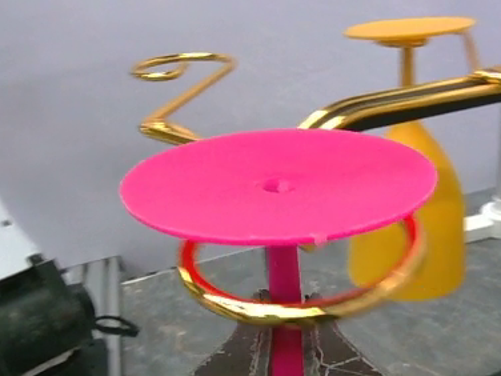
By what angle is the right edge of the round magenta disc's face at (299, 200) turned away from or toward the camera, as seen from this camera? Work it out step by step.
Normal (right, down, forward): x=-0.07, y=-0.93, z=-0.37
Result: 5° toward the camera
